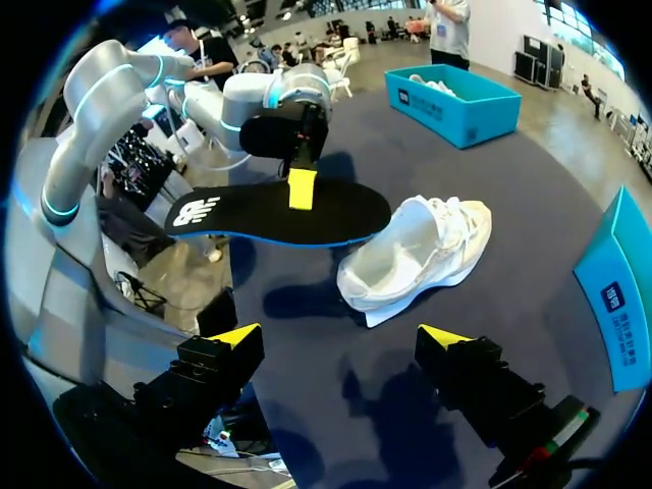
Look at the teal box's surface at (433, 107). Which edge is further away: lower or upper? lower
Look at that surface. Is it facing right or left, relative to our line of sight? left
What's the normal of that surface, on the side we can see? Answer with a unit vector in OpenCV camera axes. [-0.89, 0.45, 0.04]
